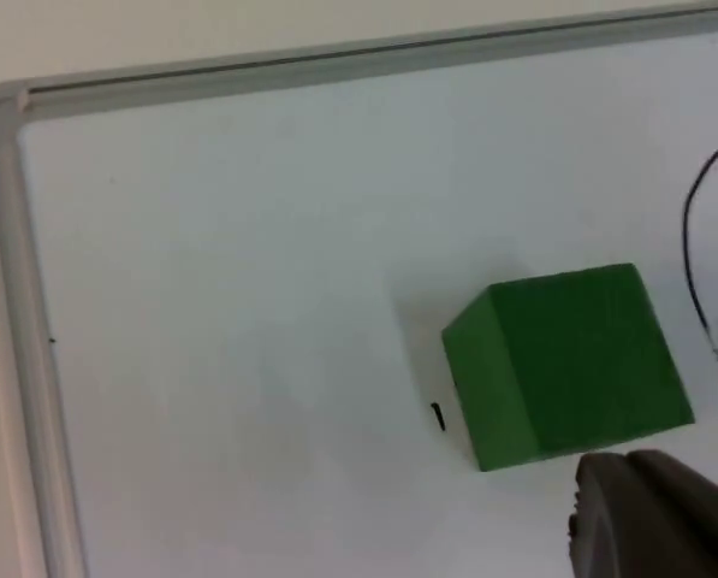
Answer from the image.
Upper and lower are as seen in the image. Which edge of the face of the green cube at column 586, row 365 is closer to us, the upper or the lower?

Lower.

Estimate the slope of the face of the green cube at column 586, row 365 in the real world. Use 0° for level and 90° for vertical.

1 deg.

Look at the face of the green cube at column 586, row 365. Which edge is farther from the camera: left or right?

Right.

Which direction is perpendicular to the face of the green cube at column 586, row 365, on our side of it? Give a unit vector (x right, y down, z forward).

(0.15, -0.34, -0.93)

